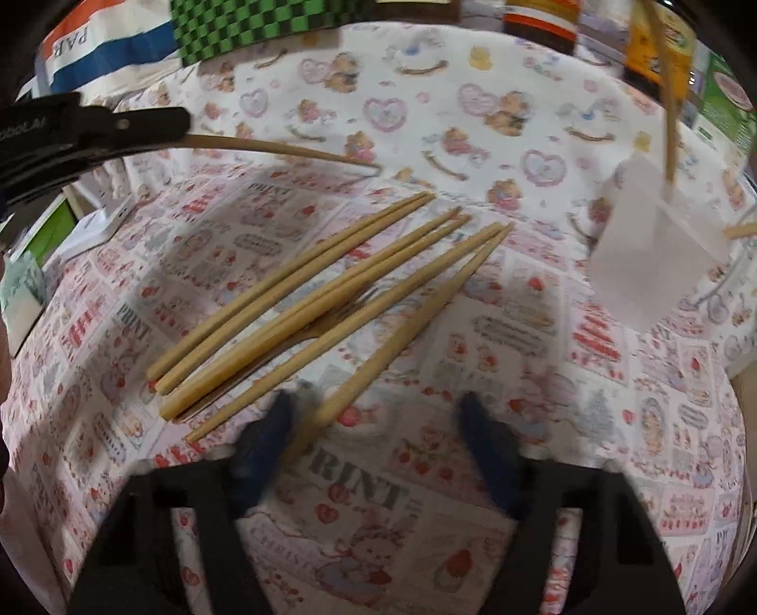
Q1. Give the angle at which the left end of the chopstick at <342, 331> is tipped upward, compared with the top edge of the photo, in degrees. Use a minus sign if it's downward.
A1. -35

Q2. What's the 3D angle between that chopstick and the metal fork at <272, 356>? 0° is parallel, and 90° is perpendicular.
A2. 1 deg.

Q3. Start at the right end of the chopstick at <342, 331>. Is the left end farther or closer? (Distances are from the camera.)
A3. Closer.

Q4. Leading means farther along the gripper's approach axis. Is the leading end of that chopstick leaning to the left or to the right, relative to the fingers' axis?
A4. Right.

